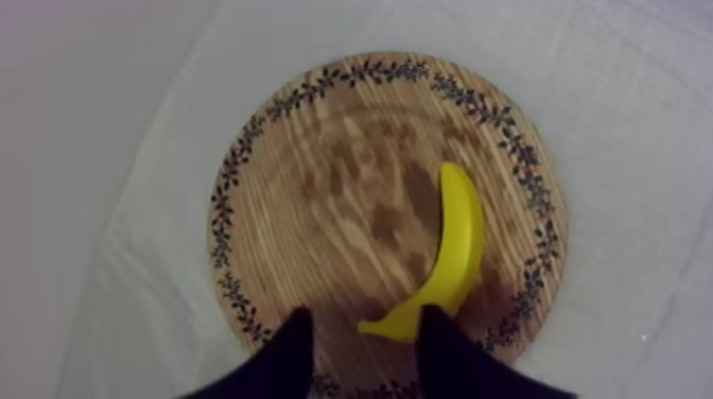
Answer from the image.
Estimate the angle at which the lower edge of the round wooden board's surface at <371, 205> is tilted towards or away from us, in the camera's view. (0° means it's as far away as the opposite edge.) 7 degrees towards
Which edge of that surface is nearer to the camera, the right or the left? right
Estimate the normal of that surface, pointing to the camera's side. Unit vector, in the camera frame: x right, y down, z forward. [-0.31, -0.13, -0.94]
